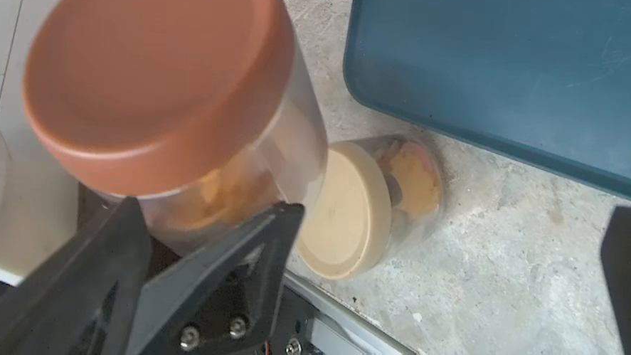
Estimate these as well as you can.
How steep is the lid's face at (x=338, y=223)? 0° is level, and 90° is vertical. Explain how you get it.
Normal (right, down, forward): [-0.67, 0.14, -0.72]
Up: [-0.69, 0.12, -0.72]
Result: 1 degree.
